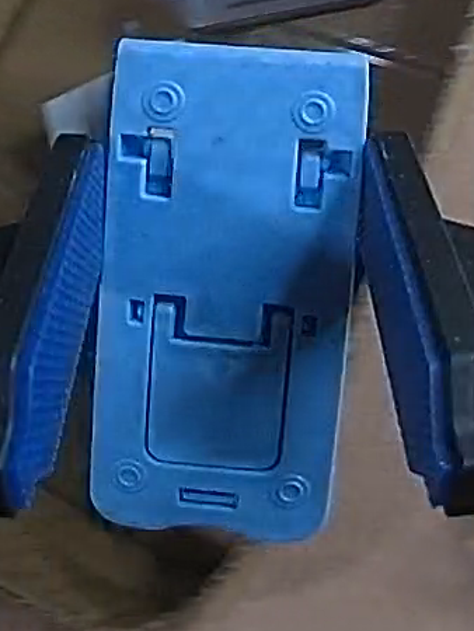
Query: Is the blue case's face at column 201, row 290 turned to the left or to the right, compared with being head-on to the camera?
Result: To the left
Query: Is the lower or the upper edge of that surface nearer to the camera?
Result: The upper edge
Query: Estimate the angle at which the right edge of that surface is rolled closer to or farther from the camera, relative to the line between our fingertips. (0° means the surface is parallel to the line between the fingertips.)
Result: Closer to the camera by 7 deg
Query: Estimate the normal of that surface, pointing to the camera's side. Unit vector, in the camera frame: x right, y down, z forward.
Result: [-0.11, 0.26, -0.96]
